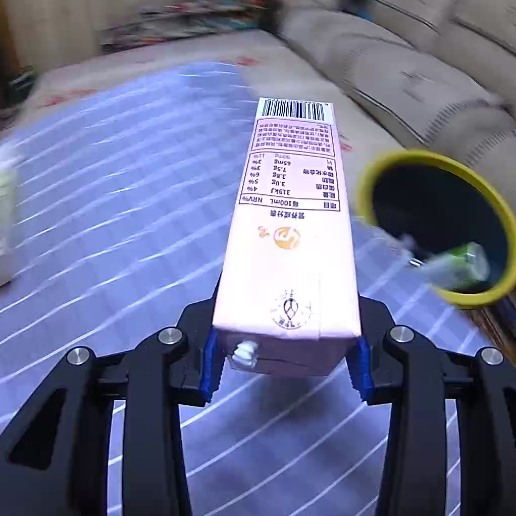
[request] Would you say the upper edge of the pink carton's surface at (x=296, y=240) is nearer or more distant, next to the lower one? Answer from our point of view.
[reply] More distant.
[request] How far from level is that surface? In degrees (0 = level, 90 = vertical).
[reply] 5°.
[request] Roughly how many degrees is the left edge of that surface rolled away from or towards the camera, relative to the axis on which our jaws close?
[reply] 0°.
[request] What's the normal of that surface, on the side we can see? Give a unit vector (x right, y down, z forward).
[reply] x=-0.05, y=-0.50, z=-0.87
